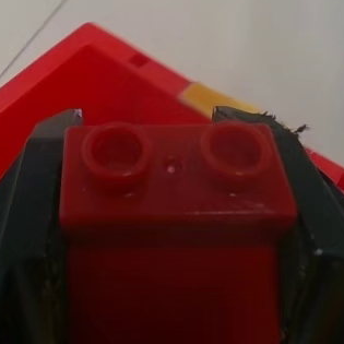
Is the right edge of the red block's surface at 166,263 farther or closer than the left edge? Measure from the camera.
farther
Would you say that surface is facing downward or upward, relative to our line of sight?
down
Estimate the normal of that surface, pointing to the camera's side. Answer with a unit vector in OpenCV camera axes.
[0.15, 0.52, -0.84]
